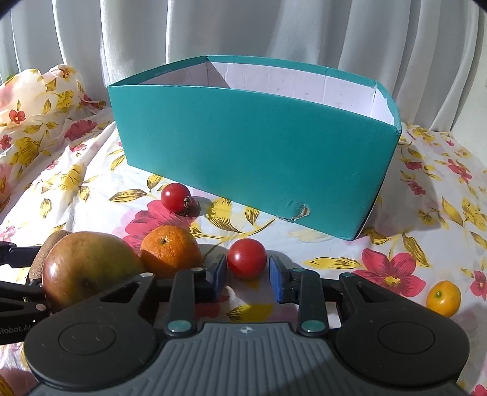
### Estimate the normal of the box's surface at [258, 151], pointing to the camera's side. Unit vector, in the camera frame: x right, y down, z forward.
[-0.44, 0.61, -0.66]

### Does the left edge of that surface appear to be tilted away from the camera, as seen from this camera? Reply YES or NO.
YES

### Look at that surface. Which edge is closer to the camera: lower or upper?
Upper.

